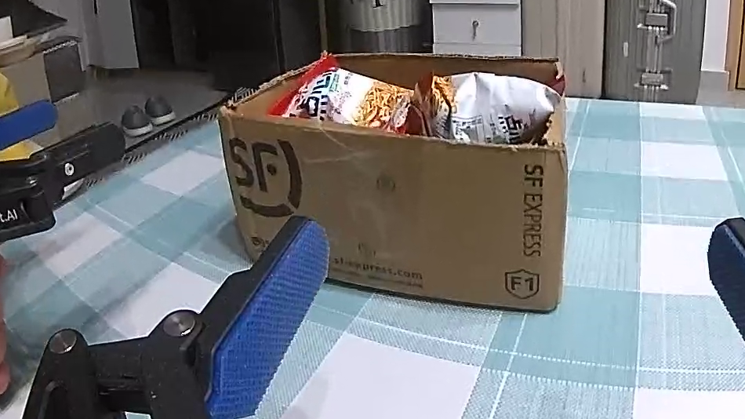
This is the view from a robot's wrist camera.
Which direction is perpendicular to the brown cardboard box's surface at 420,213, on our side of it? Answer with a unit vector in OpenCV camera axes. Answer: (-0.40, 0.52, -0.76)
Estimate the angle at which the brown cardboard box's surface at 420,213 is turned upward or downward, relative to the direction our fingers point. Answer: 3° down.
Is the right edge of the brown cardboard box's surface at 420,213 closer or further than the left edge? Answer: Closer.
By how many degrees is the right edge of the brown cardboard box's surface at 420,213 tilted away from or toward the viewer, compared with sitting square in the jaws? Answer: 8° toward.
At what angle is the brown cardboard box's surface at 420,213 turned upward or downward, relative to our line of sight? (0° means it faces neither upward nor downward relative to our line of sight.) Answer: 34° down.
